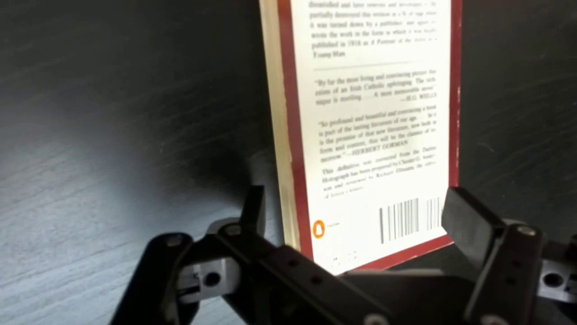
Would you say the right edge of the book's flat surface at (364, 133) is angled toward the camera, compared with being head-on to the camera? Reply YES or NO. NO
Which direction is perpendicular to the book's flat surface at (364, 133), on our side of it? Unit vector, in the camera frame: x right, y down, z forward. (0.34, 0.18, -0.92)
